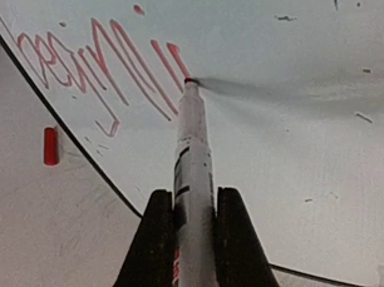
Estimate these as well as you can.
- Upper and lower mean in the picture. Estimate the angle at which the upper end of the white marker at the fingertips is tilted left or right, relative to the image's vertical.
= Left by 1°.
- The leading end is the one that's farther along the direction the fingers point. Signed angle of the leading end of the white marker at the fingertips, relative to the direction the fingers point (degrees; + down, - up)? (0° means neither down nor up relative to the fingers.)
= 12
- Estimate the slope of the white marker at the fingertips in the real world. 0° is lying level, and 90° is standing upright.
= 30°.
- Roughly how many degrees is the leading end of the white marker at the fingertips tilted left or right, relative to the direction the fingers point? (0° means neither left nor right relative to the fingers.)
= Left by 1°.
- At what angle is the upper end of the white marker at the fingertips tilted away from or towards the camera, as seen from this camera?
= Away by 53°.
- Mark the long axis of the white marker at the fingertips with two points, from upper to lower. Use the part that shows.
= (x=193, y=79) and (x=195, y=286)
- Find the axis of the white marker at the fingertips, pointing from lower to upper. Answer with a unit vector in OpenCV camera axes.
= [0.00, -0.58, 0.82]
